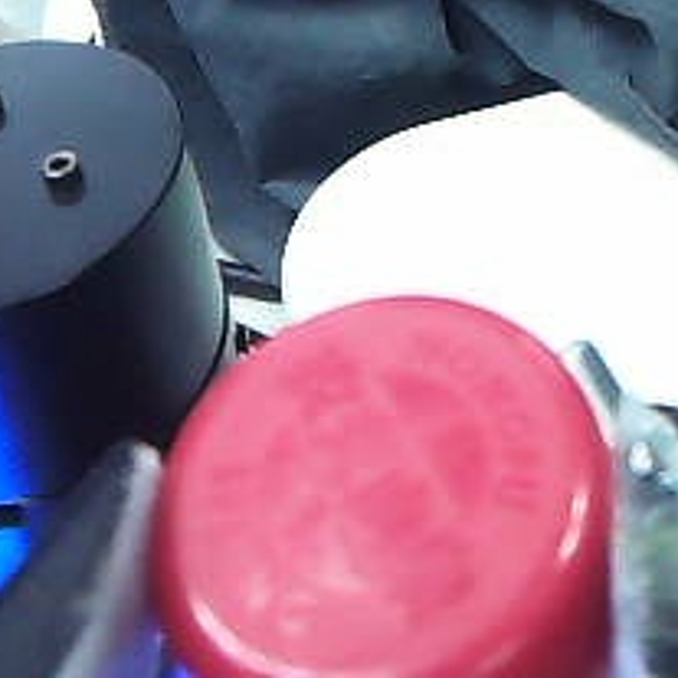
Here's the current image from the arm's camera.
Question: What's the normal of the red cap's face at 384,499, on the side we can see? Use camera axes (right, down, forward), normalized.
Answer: (-0.15, -0.64, -0.76)

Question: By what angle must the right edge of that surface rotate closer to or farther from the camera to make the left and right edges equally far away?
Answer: Turn it 9 degrees farther from the camera

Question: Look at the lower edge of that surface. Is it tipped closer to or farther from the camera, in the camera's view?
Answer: Closer

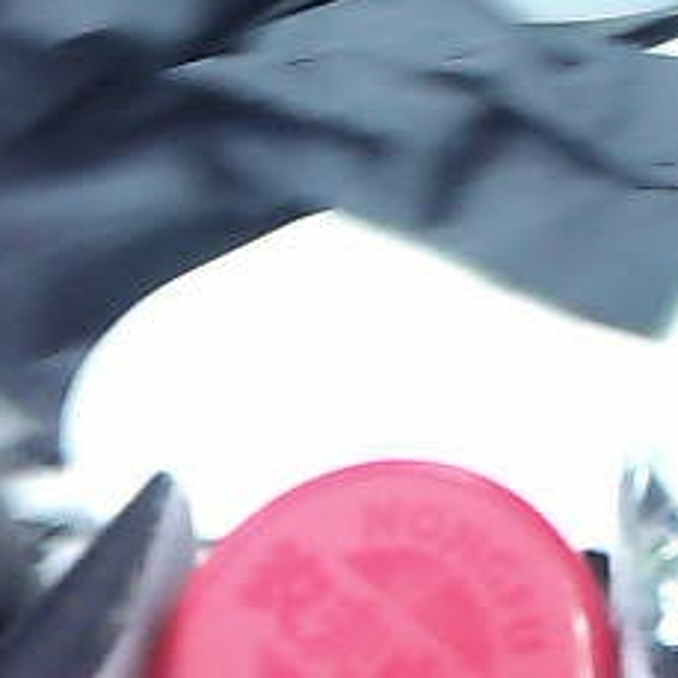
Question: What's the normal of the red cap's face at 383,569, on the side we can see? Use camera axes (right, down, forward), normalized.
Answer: (-0.10, -0.58, -0.81)

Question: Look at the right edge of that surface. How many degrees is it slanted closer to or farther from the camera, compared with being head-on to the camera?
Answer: 5 degrees closer

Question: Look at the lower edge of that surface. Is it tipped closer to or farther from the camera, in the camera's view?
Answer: Closer

